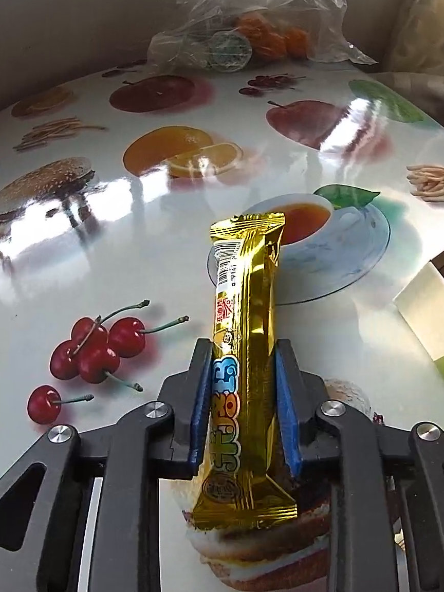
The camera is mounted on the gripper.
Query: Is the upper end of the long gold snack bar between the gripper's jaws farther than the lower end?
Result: Yes.
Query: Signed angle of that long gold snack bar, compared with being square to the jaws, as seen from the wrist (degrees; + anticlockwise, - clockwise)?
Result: -2
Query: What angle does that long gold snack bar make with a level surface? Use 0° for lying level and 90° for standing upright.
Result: 4°.
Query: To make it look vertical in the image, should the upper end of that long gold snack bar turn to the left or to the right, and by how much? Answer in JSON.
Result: {"turn": "left", "degrees": 1}
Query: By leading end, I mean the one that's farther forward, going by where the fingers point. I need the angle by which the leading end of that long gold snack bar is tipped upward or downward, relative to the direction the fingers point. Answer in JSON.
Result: {"direction": "up", "degrees": 46}
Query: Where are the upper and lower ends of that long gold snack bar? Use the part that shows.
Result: (247, 212) and (240, 531)
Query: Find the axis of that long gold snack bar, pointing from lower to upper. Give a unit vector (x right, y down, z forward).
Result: x=0.05, y=-0.91, z=0.41
